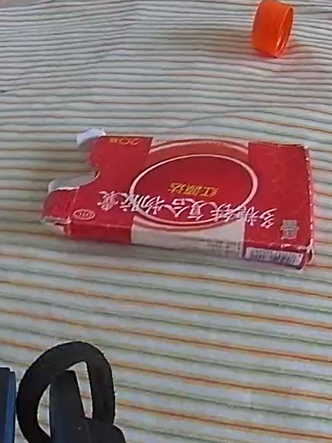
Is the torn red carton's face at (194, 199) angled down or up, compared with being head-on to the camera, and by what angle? 40 degrees up.
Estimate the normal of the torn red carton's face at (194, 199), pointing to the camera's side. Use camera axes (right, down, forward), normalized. x=-0.04, y=-0.61, z=-0.79
